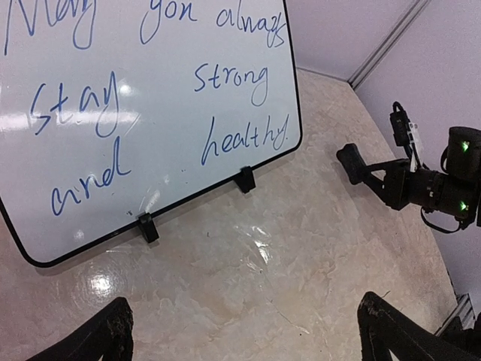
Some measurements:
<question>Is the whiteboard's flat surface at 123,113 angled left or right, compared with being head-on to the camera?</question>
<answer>Right.</answer>
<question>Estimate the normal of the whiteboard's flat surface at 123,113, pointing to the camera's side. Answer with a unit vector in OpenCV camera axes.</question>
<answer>x=0.66, y=0.19, z=-0.73</answer>
